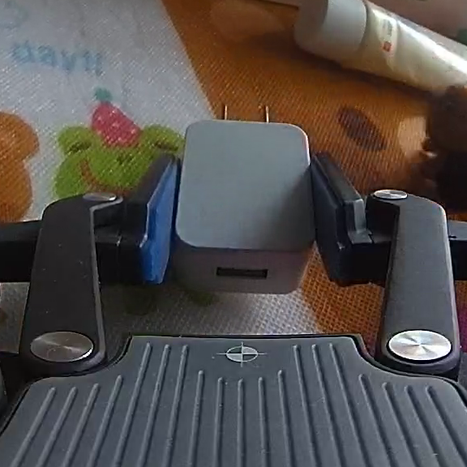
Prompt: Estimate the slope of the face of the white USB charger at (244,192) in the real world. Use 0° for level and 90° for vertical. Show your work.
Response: Normal (right, down, forward): [0.06, -0.55, -0.83]
Up: [0.35, -0.57, -0.75]
Result: 18 degrees

